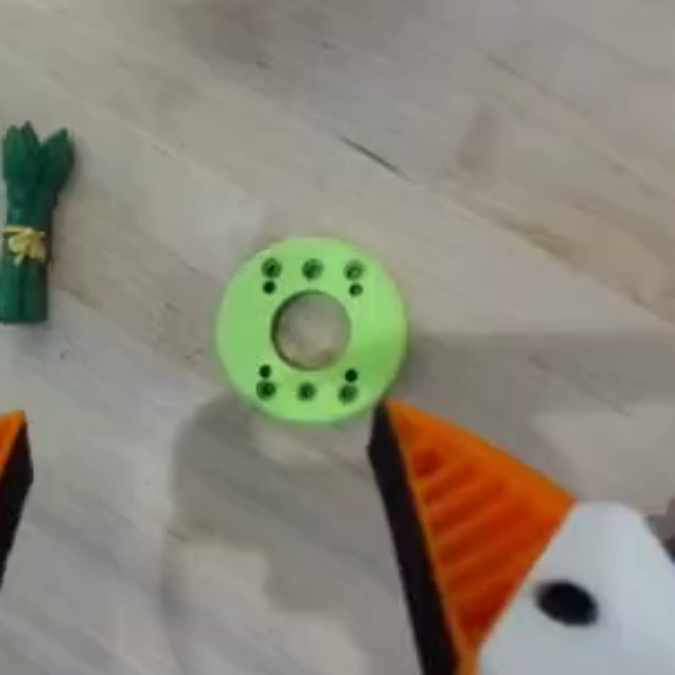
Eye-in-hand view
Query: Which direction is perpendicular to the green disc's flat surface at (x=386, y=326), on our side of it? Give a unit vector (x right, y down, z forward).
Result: [0.00, -0.04, -1.00]
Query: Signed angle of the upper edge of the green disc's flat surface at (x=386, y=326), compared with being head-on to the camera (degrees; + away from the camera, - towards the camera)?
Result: 3
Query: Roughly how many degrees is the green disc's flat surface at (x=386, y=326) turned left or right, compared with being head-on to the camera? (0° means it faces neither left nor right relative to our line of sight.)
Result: right by 3 degrees
